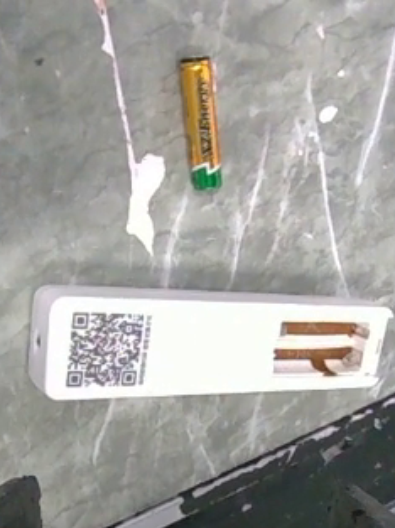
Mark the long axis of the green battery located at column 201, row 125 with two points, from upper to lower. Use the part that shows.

column 195, row 57 and column 207, row 190

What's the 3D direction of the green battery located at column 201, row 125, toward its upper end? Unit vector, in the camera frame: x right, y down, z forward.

[-0.10, -0.96, -0.24]

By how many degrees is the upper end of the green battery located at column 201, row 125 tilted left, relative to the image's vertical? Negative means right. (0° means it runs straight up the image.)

5

